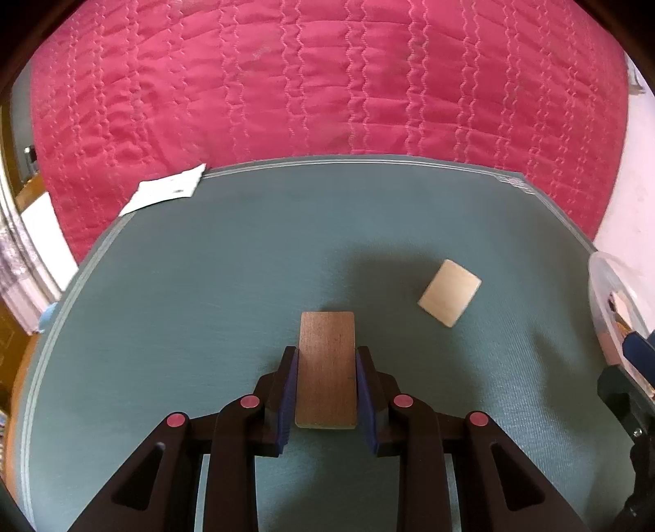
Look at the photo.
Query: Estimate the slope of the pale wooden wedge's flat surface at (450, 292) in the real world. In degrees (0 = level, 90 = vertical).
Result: 47°
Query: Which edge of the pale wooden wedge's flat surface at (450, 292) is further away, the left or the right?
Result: left
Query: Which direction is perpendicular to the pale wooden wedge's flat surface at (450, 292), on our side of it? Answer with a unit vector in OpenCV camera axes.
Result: (-0.66, -0.25, -0.70)
